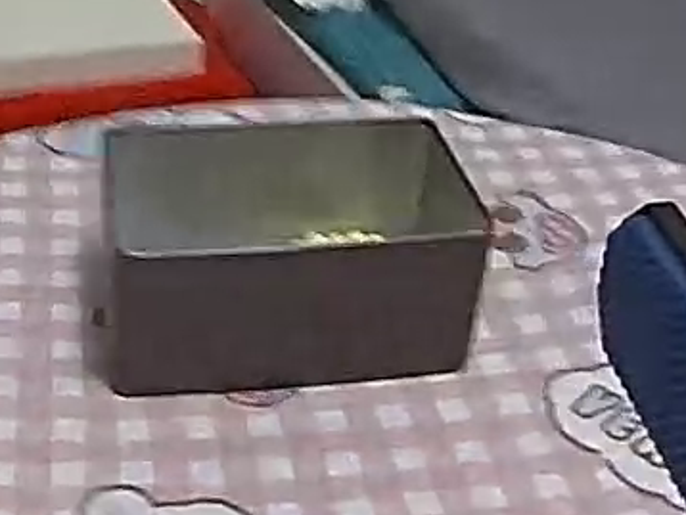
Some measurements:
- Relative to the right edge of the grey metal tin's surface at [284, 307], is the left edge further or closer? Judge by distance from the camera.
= Closer
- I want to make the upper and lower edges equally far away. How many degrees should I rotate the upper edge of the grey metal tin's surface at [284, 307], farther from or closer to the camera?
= Turn it farther from the camera by 38 degrees
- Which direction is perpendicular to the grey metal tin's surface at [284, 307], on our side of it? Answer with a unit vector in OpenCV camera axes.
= (0.23, 0.56, -0.79)
